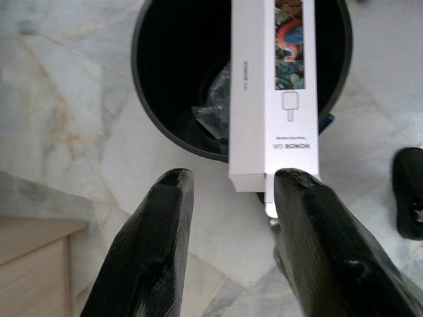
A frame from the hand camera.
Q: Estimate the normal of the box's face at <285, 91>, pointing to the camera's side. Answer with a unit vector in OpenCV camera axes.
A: (-0.28, -0.09, -0.96)
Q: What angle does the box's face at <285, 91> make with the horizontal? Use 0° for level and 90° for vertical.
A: 7 degrees
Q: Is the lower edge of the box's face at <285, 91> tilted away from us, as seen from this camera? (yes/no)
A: no
